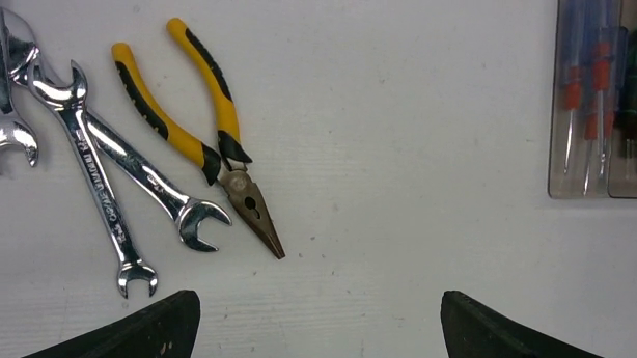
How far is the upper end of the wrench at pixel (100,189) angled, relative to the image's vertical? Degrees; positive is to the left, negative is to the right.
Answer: 22
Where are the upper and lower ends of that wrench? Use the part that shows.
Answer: (47,60) and (143,298)
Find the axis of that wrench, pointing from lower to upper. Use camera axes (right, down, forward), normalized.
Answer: x=-0.27, y=-0.96, z=-0.04
